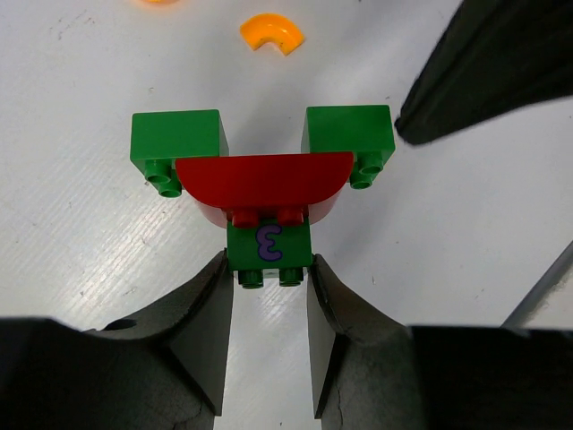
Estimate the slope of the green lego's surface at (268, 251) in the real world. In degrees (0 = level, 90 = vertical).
15 degrees
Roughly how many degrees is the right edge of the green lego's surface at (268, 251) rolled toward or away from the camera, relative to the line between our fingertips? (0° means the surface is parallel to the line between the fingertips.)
away by 1 degree
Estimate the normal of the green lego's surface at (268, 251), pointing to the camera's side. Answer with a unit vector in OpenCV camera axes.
[0.02, -0.18, -0.98]
